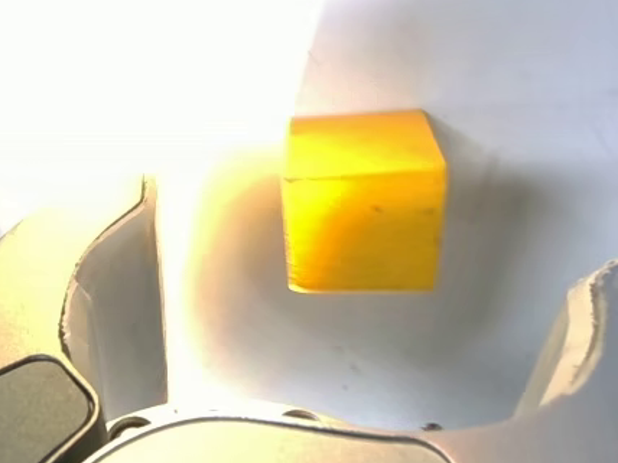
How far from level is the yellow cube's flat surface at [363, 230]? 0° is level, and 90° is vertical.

2°.

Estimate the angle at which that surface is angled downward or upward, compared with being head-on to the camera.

Down by 32°.

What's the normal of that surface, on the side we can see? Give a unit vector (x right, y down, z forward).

(0.00, 0.54, -0.84)

